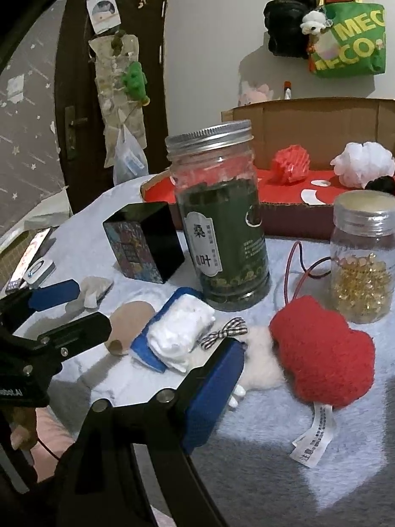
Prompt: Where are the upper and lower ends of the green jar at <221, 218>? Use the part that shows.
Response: <211, 125> and <241, 310>

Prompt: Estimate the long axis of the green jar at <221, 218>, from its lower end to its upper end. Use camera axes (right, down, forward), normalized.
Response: x=-0.25, y=-0.86, z=-0.45

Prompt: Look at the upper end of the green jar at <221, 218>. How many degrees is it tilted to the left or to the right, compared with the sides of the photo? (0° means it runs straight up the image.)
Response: Left by 9 deg.

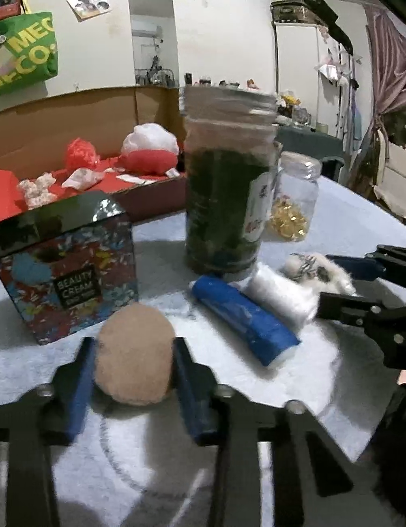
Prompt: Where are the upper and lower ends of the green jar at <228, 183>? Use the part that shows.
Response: <231, 86> and <216, 279>

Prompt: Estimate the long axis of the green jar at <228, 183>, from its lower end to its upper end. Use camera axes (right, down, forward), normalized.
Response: x=0.09, y=-0.81, z=-0.58

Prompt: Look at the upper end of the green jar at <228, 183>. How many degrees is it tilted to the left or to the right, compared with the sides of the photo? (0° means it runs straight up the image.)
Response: Right by 4 deg.

